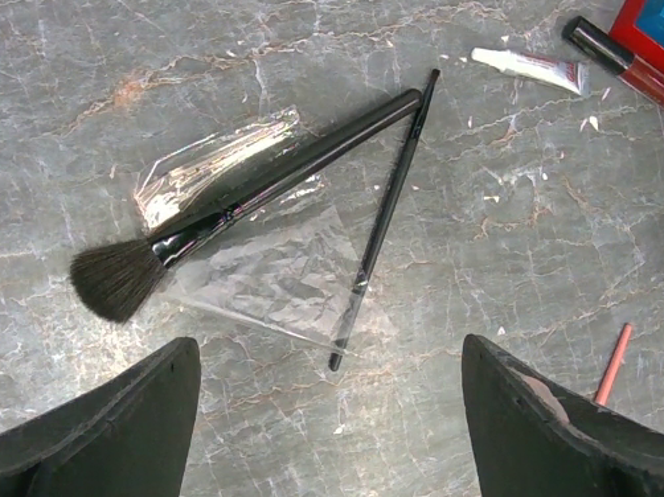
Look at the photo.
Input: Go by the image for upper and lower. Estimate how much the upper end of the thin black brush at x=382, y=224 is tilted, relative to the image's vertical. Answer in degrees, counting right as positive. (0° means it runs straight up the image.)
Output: 19
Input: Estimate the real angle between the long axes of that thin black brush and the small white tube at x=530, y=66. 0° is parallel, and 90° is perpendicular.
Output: 78 degrees
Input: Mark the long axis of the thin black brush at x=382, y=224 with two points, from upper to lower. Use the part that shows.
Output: x=436, y=69 and x=330, y=370
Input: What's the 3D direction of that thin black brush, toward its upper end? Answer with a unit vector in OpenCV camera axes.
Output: [0.33, -0.94, -0.04]
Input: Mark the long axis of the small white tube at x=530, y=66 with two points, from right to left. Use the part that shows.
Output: x=593, y=80 and x=470, y=54
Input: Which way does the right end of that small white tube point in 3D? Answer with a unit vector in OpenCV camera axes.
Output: [0.97, 0.11, 0.22]
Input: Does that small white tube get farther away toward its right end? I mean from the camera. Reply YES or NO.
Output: YES
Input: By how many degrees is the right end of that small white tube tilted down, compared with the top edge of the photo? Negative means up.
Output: 12
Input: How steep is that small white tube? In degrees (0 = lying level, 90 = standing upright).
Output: 0 degrees
